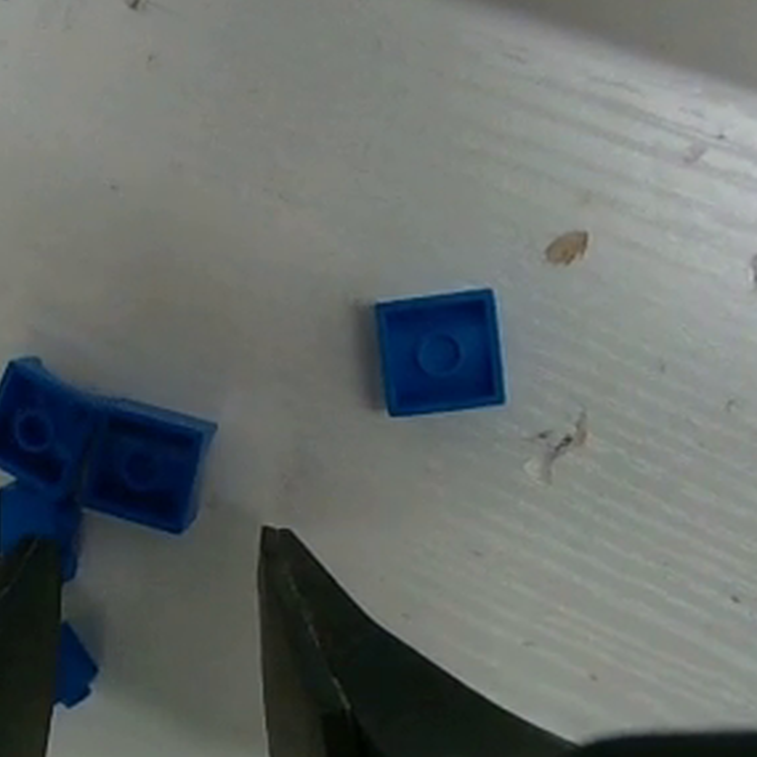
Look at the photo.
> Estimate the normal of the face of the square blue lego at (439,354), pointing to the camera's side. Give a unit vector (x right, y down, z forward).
x=-0.09, y=0.11, z=-0.99
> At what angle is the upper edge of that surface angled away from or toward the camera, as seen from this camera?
5 deg toward the camera.
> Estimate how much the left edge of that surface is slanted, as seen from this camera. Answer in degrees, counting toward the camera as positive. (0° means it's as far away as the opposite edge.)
-2
